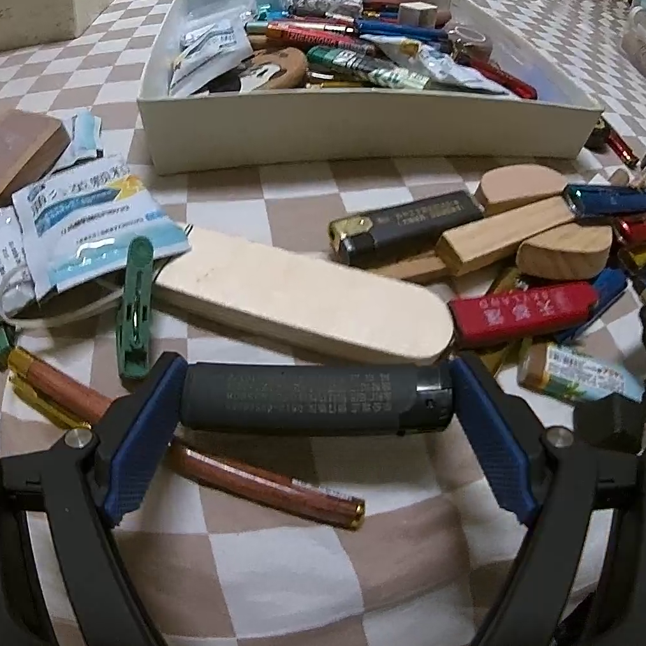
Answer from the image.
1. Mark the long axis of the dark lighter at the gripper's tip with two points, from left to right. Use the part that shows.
[180, 396] and [454, 396]
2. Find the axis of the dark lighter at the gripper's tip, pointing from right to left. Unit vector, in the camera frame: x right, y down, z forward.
[-1.00, 0.01, 0.00]
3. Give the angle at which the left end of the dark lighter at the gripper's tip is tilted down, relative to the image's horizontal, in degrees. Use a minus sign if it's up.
0
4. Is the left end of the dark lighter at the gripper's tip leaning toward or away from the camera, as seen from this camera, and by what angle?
1 deg away
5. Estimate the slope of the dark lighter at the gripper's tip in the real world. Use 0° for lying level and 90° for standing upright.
5 deg
